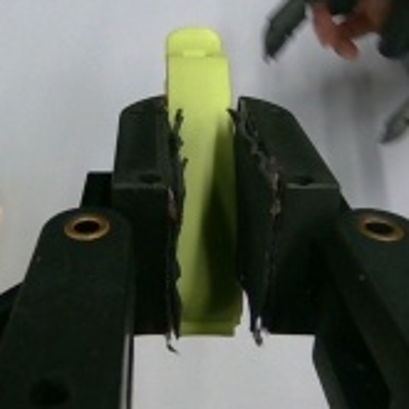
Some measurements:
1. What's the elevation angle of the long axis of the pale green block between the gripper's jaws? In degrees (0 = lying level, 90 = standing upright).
15°
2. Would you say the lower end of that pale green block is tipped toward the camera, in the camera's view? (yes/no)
yes
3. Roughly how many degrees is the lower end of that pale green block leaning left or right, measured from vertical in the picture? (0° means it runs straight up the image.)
right by 4°
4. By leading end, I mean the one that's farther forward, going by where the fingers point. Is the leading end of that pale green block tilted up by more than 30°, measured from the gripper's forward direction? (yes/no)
yes
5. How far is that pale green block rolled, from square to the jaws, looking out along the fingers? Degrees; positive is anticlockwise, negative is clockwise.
2
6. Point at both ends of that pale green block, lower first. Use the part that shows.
(x=215, y=333) and (x=196, y=27)
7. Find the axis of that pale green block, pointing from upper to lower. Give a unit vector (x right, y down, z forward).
(0.05, 0.98, -0.20)
